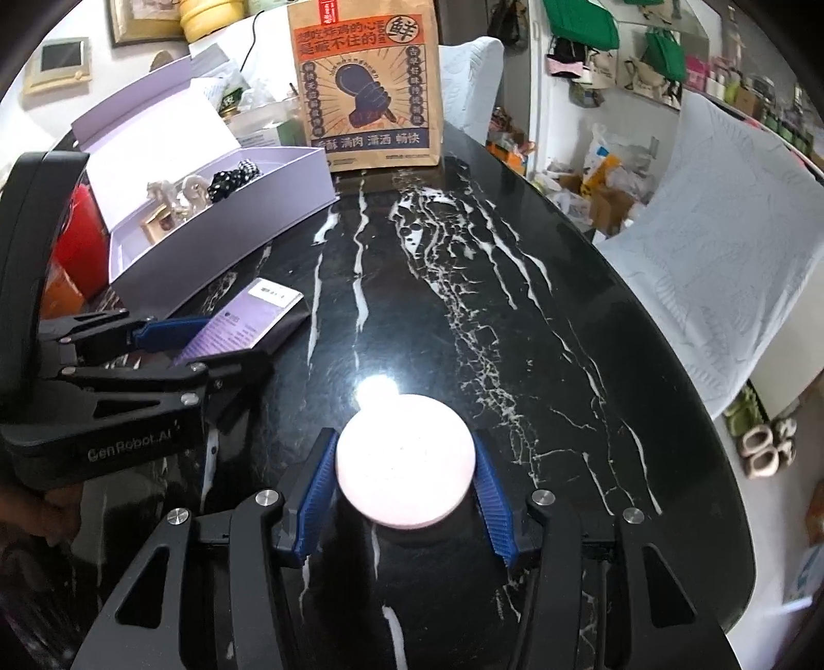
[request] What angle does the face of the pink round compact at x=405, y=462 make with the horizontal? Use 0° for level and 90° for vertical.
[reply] 2°.
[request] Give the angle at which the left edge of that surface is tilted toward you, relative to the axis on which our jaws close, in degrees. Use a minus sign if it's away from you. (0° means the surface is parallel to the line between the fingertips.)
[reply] -5
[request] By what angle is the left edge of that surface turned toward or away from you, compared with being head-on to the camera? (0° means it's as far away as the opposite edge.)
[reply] 5° away from me.
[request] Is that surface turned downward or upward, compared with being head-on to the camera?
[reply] Upward.
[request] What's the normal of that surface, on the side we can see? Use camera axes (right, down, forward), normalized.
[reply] x=-0.06, y=-0.63, z=-0.77
